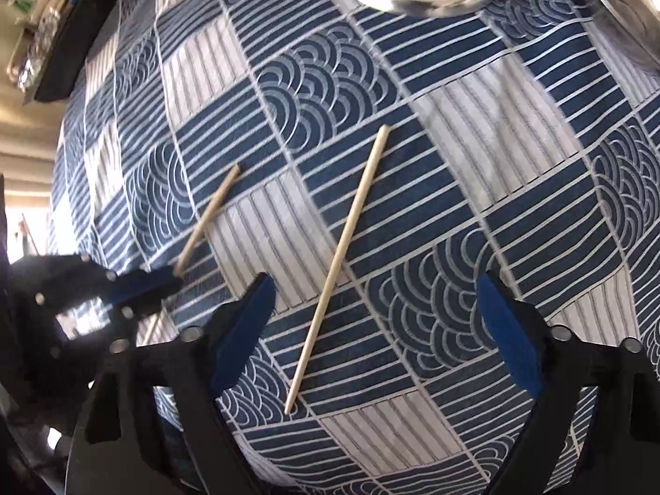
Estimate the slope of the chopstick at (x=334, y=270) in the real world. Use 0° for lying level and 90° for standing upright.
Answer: 1°.
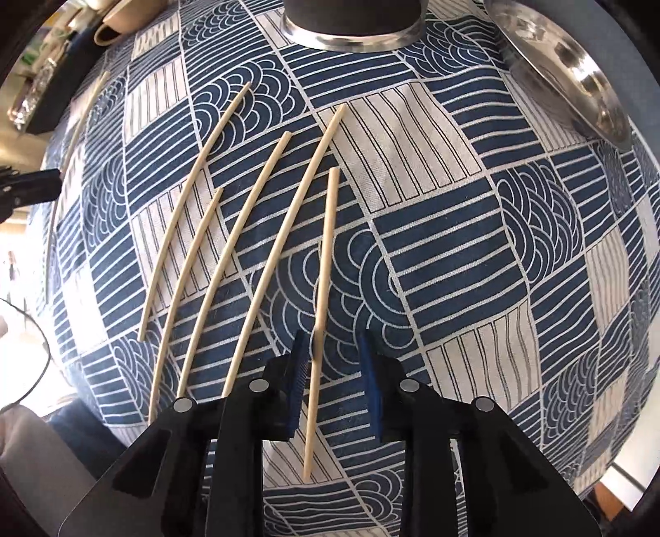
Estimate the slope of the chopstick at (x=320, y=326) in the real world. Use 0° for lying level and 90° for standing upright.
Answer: 0°.
